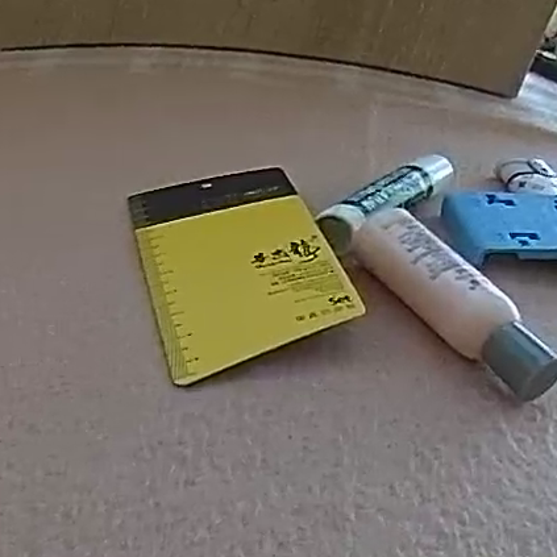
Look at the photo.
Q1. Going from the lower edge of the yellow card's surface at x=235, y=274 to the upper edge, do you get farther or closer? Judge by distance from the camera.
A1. Farther

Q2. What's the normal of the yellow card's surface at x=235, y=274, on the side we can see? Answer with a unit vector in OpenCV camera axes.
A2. (-0.05, -0.80, -0.59)

